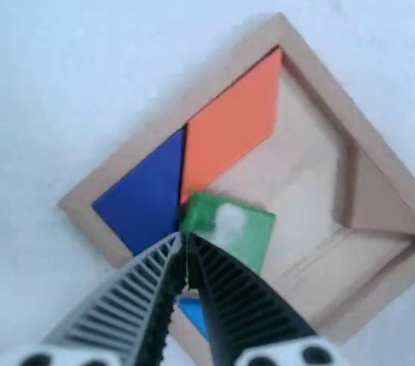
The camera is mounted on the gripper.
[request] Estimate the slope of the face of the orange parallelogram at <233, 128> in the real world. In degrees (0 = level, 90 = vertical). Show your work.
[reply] Normal (right, down, forward): (0.12, 0.05, -0.99)
Up: (0.03, 0.00, -1.00)
Result: 6 degrees
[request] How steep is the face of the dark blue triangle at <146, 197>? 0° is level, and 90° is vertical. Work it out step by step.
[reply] Normal (right, down, forward): (0.08, 0.04, -1.00)
Up: (0.03, 0.00, -1.00)
Result: 4 degrees
